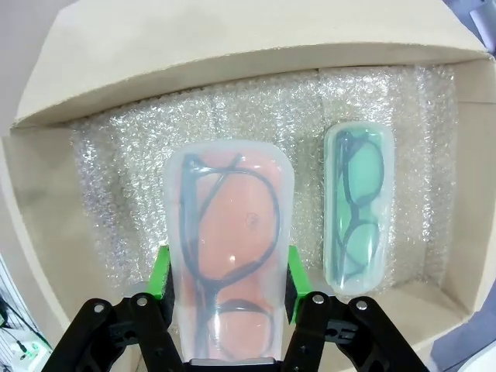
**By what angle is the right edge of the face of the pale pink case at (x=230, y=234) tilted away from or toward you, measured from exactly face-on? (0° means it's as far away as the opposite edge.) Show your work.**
Normal (right, down, forward): x=0.08, y=0.07, z=-0.99
Result: 1 degree away

